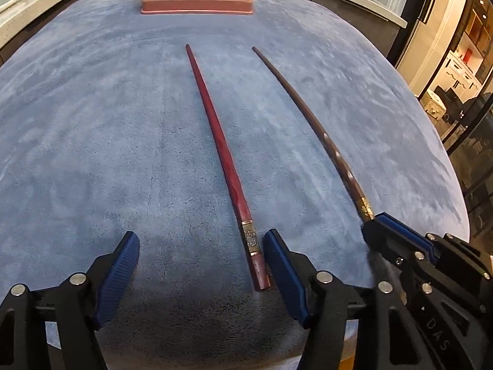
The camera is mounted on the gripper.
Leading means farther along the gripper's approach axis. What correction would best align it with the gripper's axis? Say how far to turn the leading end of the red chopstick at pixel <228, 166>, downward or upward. Turn it down by 44 deg
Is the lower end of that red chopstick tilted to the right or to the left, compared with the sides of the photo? Right
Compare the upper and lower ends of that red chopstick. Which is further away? Upper
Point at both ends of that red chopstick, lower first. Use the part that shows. <263, 290> and <186, 44>
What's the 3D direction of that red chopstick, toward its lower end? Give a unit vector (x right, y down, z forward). (0.29, 0.87, -0.40)
